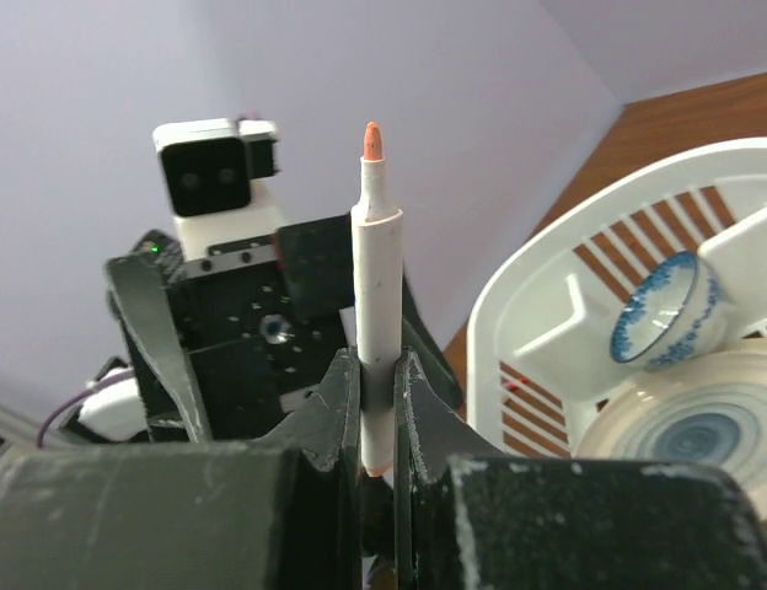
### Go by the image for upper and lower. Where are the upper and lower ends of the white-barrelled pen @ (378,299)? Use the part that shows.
(375,123) and (381,475)

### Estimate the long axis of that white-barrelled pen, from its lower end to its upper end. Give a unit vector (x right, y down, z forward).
[-0.01, -0.88, -0.47]

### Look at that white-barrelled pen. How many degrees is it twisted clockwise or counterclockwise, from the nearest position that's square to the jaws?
1° CCW

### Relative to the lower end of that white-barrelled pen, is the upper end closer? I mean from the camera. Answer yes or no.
yes

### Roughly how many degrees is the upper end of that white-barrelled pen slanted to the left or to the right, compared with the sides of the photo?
1° left

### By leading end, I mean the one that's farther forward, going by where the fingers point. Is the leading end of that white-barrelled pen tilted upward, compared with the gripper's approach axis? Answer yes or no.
yes

